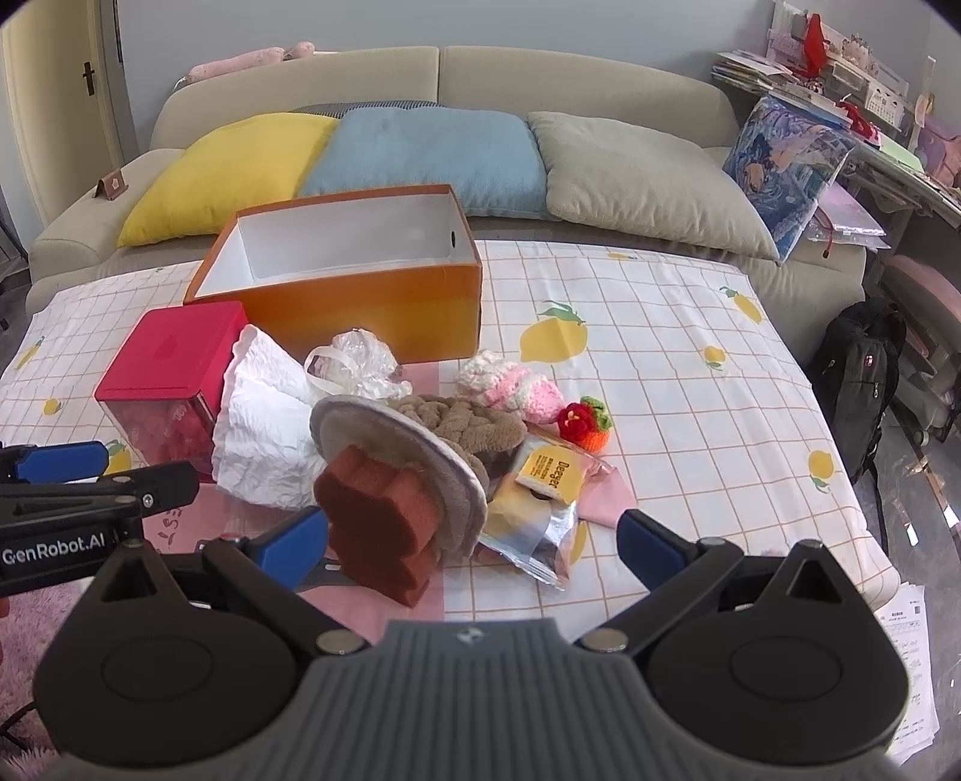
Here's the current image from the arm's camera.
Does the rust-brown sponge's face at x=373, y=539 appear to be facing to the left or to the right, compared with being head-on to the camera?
Left
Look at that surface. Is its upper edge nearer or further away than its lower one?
Nearer
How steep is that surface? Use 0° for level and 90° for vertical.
78°
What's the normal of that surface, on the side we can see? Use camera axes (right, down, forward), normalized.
[-0.36, 0.51, -0.78]
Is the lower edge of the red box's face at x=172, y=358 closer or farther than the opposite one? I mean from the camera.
Closer
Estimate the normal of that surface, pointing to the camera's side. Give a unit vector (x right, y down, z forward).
[0.05, -0.67, -0.74]
